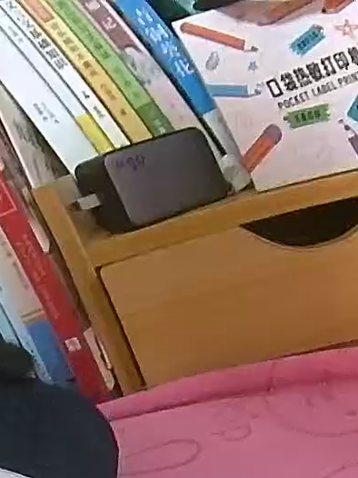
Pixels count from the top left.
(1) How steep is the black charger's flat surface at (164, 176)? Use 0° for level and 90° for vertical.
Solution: 71°
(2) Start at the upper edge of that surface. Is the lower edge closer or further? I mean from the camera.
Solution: Closer
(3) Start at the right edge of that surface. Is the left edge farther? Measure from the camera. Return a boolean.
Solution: False
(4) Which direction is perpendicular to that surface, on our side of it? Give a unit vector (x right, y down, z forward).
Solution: x=0.29, y=-0.30, z=-0.91
